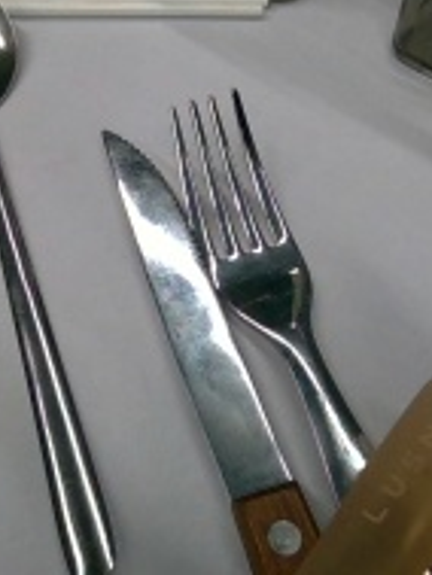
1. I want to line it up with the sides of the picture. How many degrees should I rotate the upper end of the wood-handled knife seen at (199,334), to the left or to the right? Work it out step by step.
Ends: upper (119,127); lower (291,572)
Result: turn it 21° right
